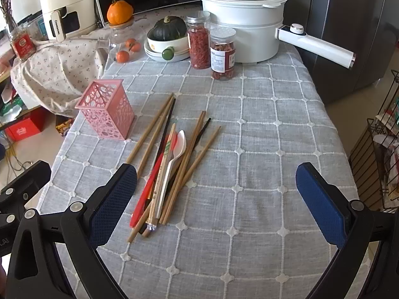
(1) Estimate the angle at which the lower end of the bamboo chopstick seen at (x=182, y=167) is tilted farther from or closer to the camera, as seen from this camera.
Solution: closer by 29°
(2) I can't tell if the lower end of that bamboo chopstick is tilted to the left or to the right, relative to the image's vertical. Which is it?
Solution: left
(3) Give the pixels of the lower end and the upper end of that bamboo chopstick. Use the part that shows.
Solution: (x=162, y=224) and (x=204, y=110)
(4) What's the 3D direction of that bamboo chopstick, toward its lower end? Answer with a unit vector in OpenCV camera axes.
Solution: (-0.27, 0.80, -0.54)
